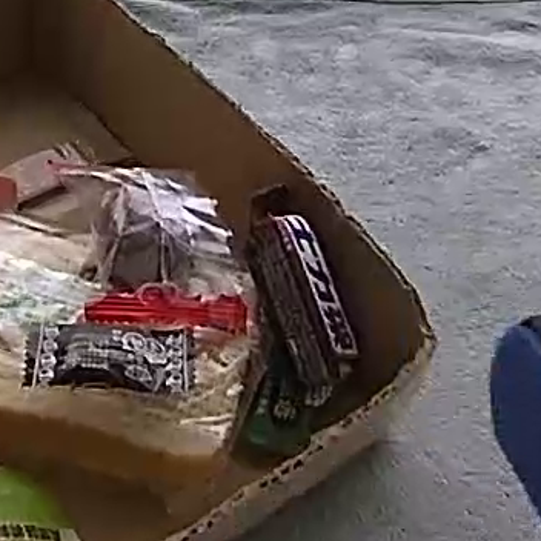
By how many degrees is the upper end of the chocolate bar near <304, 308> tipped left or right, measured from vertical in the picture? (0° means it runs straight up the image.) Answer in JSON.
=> {"direction": "left", "degrees": 17}
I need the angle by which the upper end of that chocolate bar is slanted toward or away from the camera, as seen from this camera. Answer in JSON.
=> {"direction": "toward", "degrees": 3}
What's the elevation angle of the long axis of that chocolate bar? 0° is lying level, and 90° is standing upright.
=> 33°
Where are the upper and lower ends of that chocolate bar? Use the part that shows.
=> <274, 212> and <333, 404>
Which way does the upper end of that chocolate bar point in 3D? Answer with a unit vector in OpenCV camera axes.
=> (-0.30, -0.95, 0.00)
